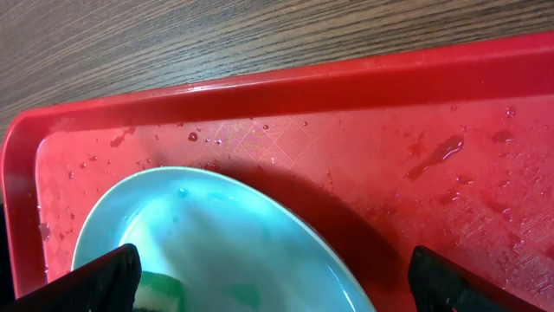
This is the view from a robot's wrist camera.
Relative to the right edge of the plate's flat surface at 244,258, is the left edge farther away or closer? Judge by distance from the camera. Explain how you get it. Normal (right, down, forward): (-0.39, 0.10, -0.91)
Result: Farther away
